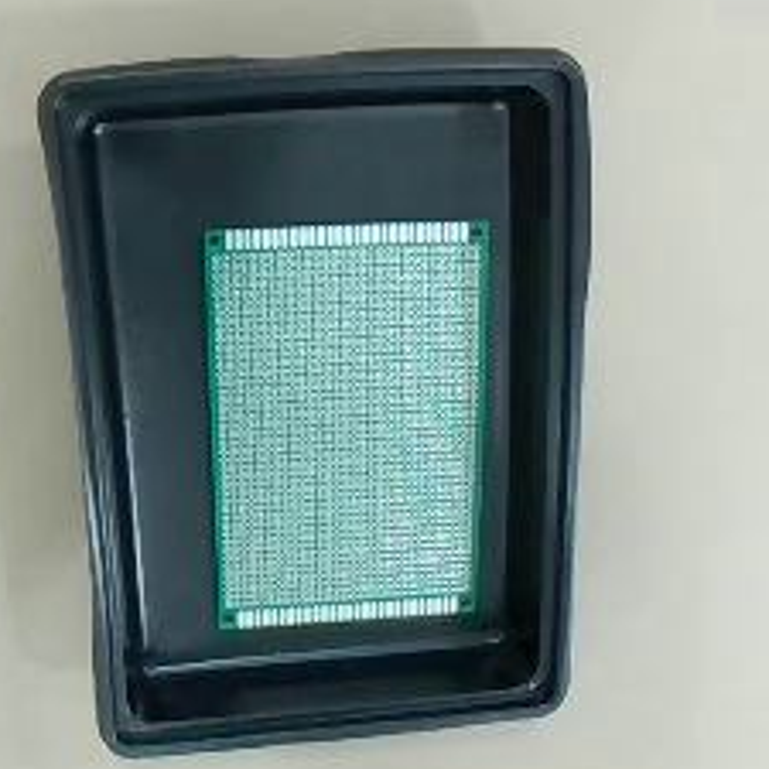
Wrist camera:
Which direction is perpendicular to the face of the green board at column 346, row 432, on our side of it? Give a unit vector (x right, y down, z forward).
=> x=0.20, y=0.25, z=-0.95
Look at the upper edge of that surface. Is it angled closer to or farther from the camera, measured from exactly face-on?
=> closer to the camera
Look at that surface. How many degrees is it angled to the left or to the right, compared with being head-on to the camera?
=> 10° to the right
